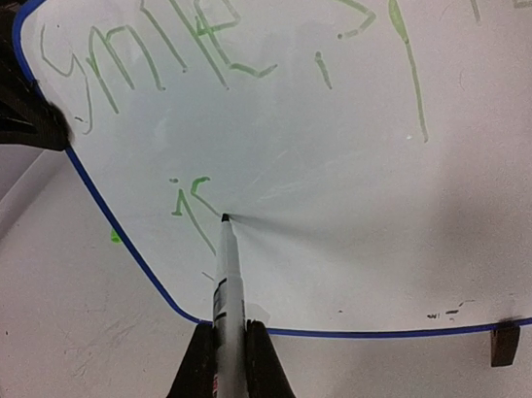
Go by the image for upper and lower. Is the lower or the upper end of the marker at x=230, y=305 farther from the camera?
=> the upper end
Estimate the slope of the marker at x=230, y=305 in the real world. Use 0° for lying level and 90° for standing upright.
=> 18°
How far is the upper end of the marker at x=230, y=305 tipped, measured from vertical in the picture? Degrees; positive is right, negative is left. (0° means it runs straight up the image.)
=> -1
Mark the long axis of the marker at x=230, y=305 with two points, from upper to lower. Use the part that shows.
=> x=228, y=214 and x=231, y=397
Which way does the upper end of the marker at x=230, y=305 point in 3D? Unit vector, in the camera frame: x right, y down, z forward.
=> x=-0.10, y=-0.53, z=0.84
